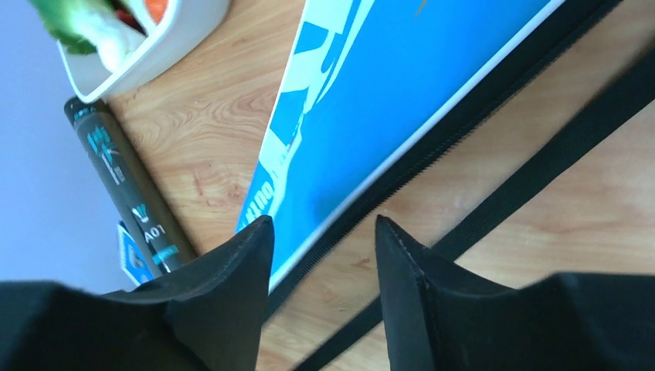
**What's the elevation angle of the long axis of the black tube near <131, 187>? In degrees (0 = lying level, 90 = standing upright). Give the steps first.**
Ends: lower <176, 269>; upper <82, 95>
Axis, upper to lower (right, down, forward): x=0.59, y=0.76, z=-0.28
Up: x=-0.62, y=0.21, z=-0.76
Result: 1°

